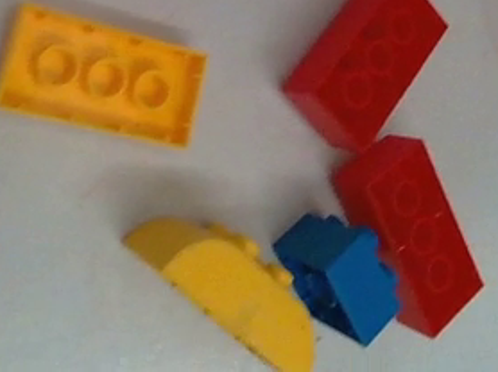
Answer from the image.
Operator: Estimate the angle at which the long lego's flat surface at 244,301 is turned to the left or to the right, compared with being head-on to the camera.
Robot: 31 degrees to the right.
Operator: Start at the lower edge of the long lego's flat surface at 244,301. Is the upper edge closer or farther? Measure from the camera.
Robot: Closer.
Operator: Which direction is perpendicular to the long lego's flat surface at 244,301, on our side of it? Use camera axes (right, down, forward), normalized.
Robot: (0.51, 0.16, -0.85)
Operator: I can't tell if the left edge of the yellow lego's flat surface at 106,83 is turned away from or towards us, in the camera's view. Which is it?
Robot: Towards us.
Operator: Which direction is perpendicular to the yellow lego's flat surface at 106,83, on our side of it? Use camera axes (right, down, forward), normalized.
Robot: (0.52, 0.16, -0.84)
